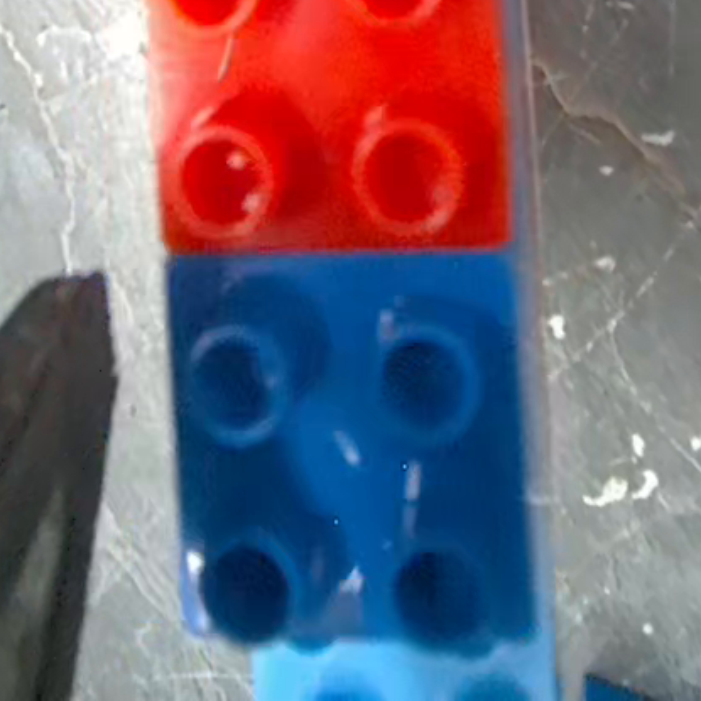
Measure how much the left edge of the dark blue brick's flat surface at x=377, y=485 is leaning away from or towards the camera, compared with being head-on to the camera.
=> Away from the camera by 8°
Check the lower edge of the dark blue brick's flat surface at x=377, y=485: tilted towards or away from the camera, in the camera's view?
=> Away from the camera
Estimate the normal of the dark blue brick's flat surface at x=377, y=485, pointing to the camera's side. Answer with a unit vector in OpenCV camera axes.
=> x=-0.14, y=0.46, z=-0.88
